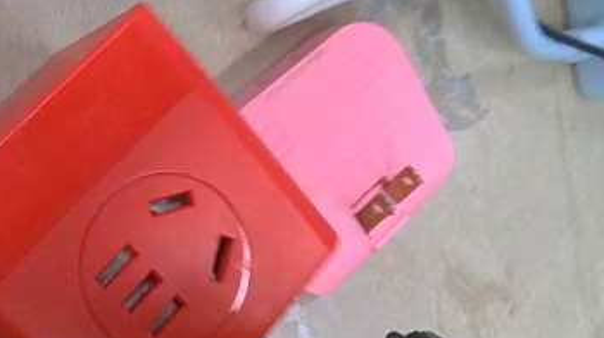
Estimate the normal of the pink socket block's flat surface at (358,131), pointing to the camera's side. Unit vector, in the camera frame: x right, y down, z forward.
x=0.54, y=-0.04, z=-0.84

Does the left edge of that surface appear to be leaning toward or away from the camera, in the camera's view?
toward

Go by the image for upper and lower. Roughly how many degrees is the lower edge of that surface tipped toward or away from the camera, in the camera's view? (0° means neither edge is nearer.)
6 degrees toward

